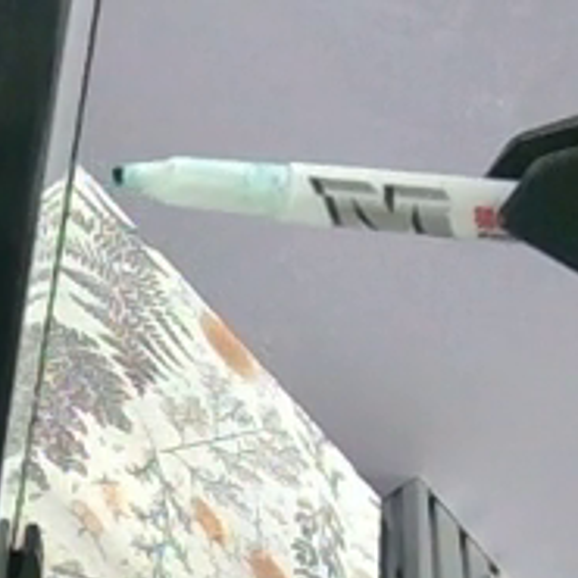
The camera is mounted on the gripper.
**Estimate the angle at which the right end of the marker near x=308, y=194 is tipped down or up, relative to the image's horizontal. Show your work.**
Ends: right x=516, y=214; left x=110, y=175
Result: 5° down

